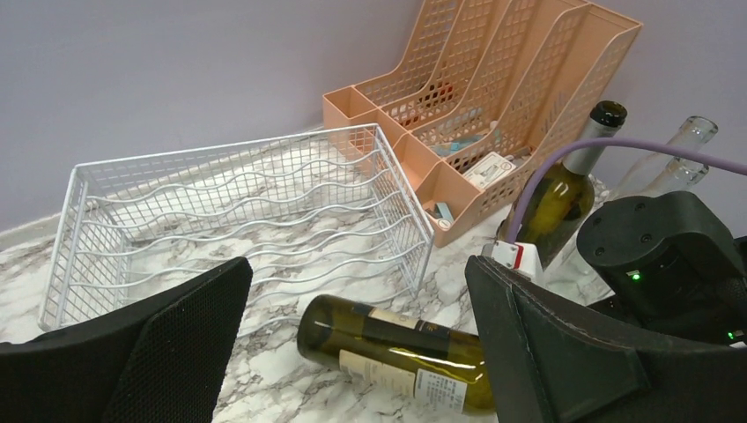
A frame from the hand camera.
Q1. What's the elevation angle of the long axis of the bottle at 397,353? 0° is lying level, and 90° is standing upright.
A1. 9°

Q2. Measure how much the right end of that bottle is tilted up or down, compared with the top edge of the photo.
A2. 21° down

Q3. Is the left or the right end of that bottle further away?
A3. the left end

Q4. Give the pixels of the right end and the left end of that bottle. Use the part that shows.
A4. 499,393 and 302,316

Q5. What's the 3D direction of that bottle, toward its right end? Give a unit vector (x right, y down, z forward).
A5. [0.91, 0.25, -0.32]

